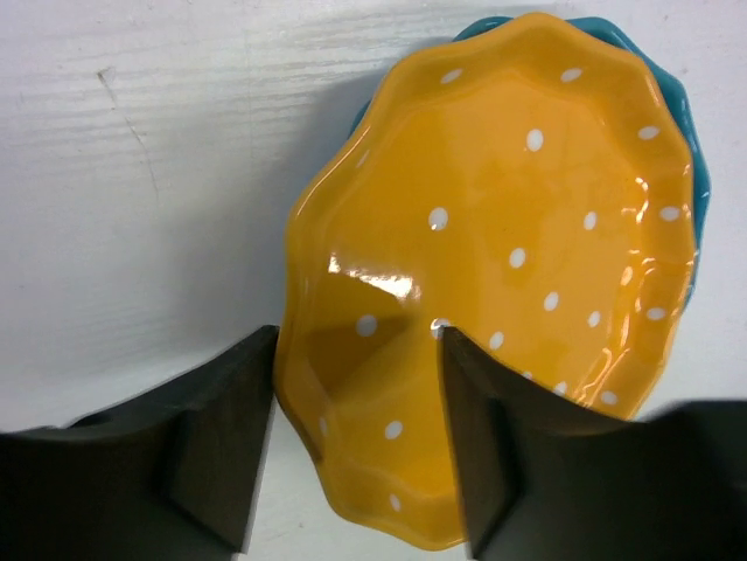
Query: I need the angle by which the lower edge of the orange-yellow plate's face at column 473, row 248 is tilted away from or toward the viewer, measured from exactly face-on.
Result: 13° away
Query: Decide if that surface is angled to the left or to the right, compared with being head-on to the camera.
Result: right
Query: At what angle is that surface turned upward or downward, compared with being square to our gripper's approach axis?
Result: 34° up
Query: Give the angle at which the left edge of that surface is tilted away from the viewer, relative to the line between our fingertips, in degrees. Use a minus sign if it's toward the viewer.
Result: -25
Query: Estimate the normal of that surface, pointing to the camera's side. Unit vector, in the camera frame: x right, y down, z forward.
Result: [0.41, 0.25, -0.88]
